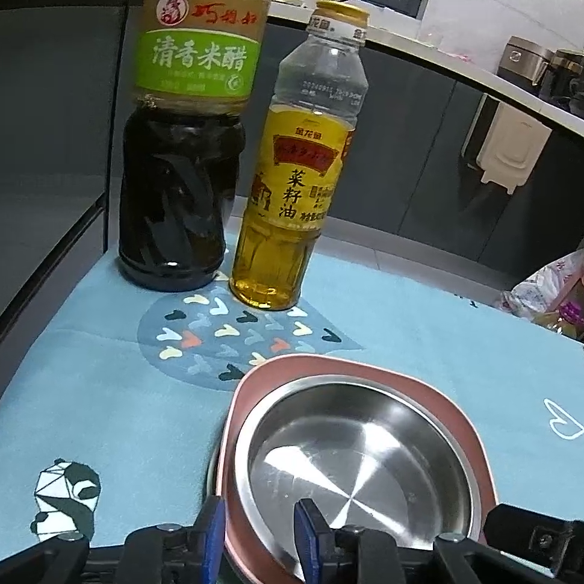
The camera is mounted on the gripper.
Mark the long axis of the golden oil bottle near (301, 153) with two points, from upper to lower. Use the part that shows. (346, 3) and (257, 308)
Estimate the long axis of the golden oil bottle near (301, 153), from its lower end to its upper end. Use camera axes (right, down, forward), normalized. x=0.27, y=-0.83, z=-0.49
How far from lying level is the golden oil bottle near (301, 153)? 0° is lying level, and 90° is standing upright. 87°
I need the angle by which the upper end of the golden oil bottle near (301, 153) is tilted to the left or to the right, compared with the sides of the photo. 16° right
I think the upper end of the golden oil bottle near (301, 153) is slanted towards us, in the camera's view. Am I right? yes
